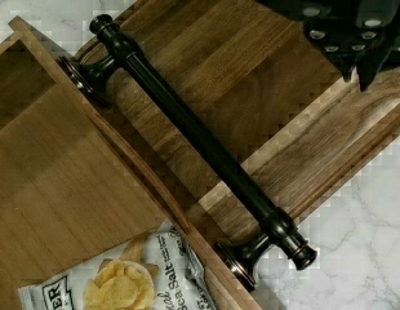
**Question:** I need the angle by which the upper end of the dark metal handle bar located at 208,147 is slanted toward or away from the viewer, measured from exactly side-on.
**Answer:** Away from the viewer by 18 deg.

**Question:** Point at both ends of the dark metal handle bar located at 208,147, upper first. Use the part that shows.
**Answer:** 95,17 and 309,264

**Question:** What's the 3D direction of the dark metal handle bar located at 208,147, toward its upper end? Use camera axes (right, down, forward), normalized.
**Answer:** (-0.62, -0.74, 0.26)

